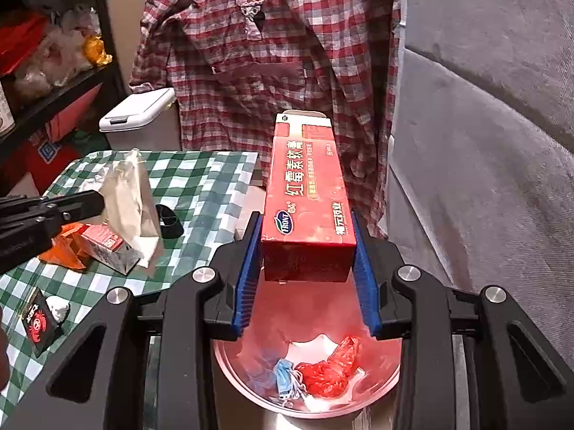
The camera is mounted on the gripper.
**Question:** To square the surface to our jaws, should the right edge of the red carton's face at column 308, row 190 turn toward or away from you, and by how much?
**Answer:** Turn it 4 degrees toward me

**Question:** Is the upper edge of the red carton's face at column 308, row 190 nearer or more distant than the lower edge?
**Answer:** More distant

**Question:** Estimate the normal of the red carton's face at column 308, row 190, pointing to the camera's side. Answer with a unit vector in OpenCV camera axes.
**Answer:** x=0.04, y=-0.71, z=-0.71

